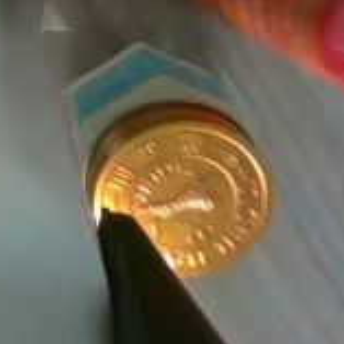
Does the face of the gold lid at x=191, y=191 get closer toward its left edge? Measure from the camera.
Yes.

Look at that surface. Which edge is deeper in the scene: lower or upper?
Lower.

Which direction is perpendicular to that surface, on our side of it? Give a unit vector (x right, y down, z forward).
(0.20, 0.45, -0.87)

